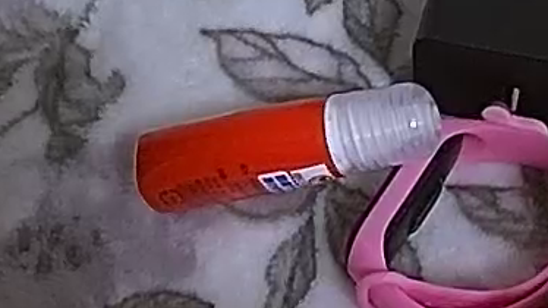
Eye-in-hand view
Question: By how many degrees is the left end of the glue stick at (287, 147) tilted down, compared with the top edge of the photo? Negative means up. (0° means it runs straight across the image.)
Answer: 13

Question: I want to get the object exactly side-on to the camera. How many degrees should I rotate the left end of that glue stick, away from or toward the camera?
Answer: Turn it toward the camera by 16 degrees

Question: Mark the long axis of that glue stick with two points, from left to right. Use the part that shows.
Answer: (136, 183) and (440, 114)

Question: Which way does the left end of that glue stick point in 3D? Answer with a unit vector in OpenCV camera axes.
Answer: (-0.93, 0.21, 0.29)

